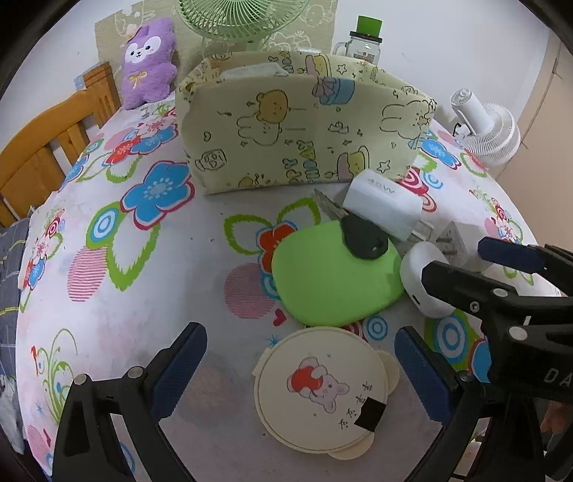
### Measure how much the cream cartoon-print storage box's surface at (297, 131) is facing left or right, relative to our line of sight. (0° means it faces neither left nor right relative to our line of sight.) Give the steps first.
Normal (right, down, forward): [0.18, 0.83, -0.53]
Result: Right by 13 deg

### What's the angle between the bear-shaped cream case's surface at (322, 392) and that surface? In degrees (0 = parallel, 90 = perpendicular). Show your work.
Normal (right, down, forward): [0.03, -0.59, -0.81]
Other normal: [0.18, 0.83, -0.53]
Result: 87 deg

